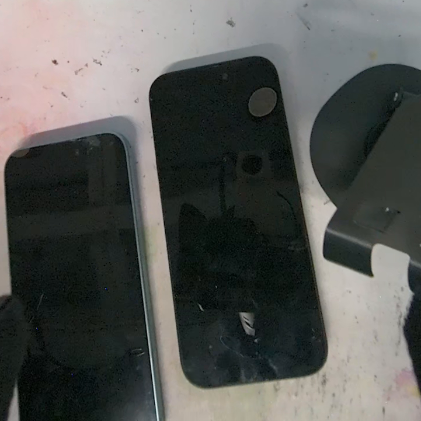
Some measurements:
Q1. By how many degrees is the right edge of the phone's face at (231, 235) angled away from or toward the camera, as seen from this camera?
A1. 4 degrees toward the camera

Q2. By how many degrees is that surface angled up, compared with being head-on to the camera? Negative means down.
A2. -8

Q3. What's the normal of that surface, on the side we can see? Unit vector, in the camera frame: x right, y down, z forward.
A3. [-0.13, 0.08, -0.99]

